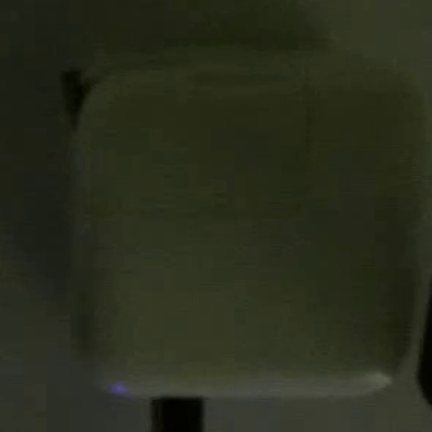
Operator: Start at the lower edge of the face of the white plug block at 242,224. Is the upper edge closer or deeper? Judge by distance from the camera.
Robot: closer
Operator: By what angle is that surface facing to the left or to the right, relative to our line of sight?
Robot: 13 degrees right
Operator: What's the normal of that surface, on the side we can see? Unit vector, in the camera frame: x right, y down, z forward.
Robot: (0.19, 0.17, -0.97)
